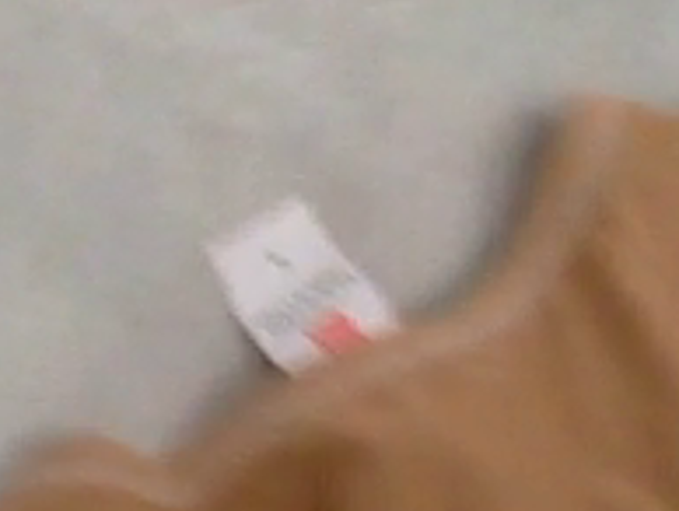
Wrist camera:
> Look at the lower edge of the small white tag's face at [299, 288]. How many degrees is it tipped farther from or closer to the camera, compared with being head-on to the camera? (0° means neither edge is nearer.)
closer to the camera by 6 deg
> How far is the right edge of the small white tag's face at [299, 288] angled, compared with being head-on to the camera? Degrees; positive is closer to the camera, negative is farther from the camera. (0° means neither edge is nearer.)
-33
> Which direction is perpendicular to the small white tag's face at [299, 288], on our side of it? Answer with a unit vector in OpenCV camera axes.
x=0.56, y=-0.10, z=-0.82
